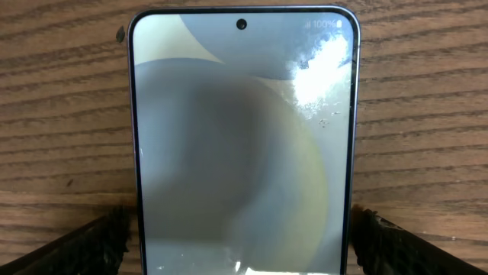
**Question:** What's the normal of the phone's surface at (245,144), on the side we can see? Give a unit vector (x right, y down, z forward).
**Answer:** [-0.03, 0.14, -0.99]

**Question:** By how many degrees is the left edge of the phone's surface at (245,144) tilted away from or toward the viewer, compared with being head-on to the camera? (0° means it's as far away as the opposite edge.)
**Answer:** 1° away from the viewer

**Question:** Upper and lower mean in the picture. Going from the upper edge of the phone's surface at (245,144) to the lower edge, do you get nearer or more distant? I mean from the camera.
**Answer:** more distant

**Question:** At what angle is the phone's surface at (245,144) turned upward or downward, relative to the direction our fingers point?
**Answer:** 18° upward

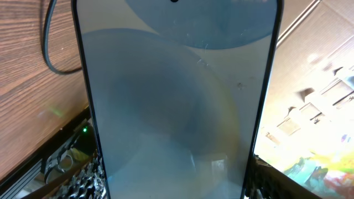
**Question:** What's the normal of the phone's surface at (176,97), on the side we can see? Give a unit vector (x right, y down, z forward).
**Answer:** [-0.05, 0.35, -0.94]

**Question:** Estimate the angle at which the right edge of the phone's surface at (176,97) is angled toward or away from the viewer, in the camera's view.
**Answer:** 3° toward the viewer

